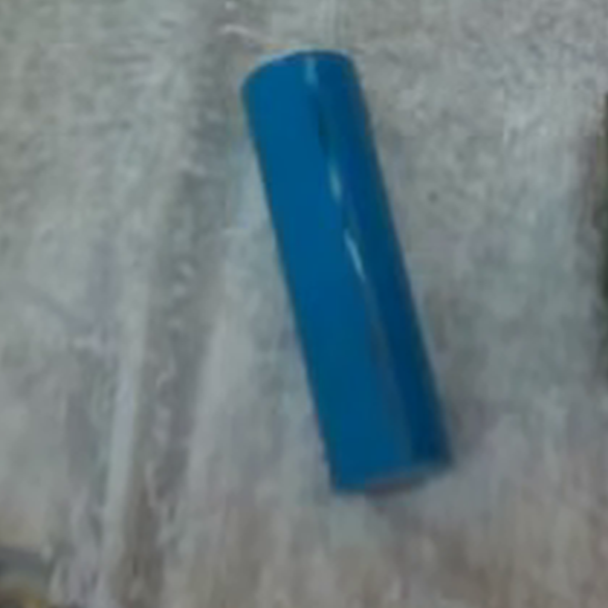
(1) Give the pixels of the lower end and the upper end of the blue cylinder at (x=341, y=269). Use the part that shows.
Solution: (x=398, y=485) and (x=284, y=56)
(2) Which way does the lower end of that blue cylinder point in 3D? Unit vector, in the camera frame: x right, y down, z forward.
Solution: (0.24, 0.93, -0.29)
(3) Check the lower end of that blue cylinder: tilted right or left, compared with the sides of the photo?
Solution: Right
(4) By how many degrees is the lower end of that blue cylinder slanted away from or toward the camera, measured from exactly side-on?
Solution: Toward by 18 deg
